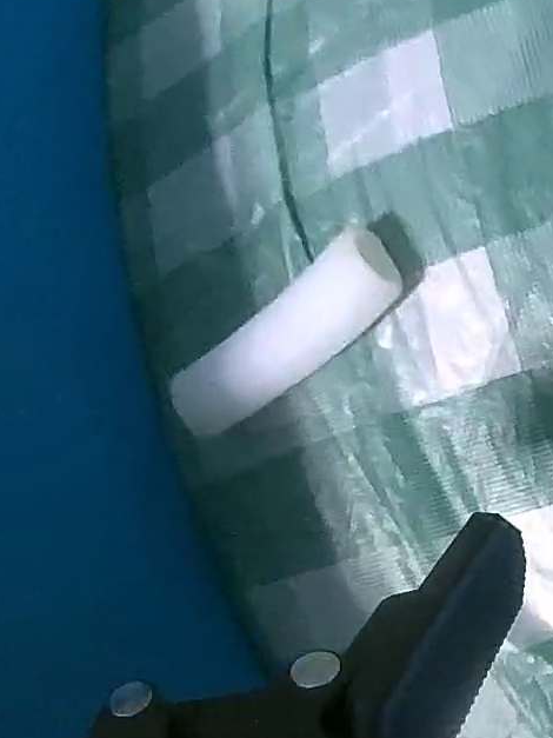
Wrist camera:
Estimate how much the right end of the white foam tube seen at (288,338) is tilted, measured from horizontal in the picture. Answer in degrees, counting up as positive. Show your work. Ends: right (397,253); left (184,427)
Result: 39
